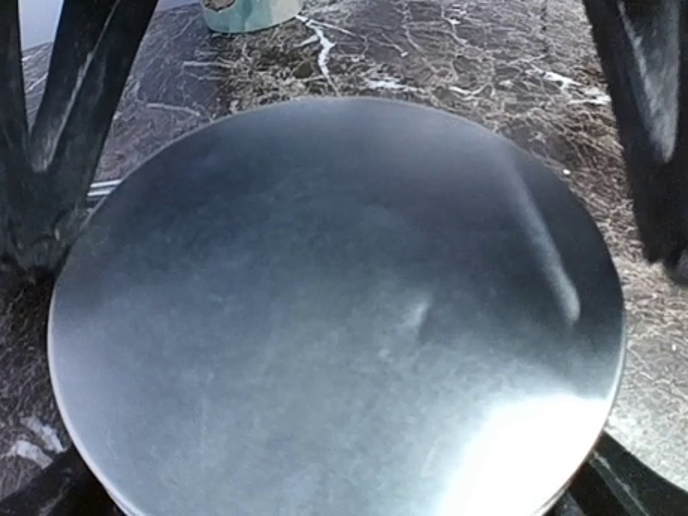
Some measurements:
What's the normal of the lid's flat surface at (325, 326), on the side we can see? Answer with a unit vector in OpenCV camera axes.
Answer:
(-0.03, -0.54, -0.84)
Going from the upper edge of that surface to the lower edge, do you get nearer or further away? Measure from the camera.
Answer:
nearer
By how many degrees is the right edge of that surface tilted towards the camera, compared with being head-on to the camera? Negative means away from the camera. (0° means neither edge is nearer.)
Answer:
4
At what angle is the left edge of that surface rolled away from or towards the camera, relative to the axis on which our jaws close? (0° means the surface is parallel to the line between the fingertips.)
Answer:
away by 2 degrees
